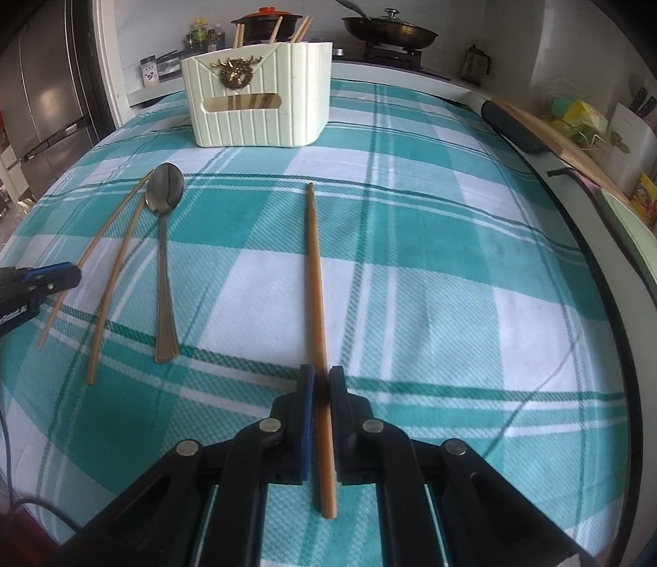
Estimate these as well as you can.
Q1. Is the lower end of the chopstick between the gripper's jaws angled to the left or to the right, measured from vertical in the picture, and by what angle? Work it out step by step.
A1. Ends: lower (330,518); upper (309,182)
Result: To the right by 3 degrees.

